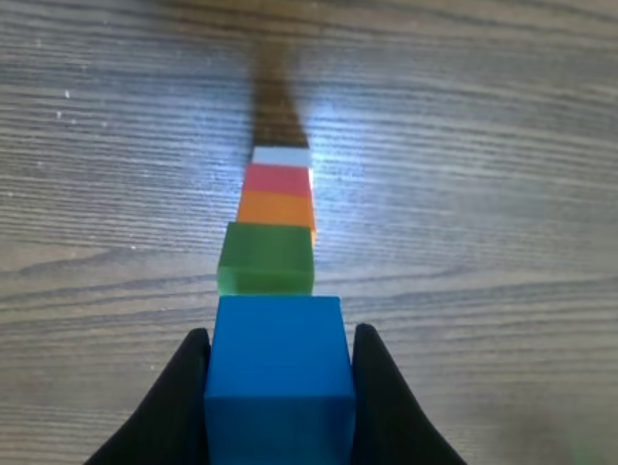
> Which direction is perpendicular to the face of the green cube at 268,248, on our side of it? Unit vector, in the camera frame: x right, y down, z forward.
[0.09, -0.78, -0.61]
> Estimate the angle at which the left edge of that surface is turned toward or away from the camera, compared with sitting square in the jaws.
2° toward the camera.
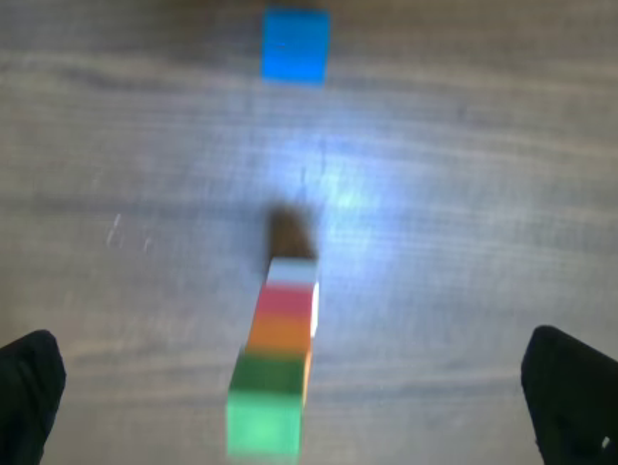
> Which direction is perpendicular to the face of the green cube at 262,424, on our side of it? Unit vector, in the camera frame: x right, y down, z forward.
[-0.01, 0.38, -0.92]
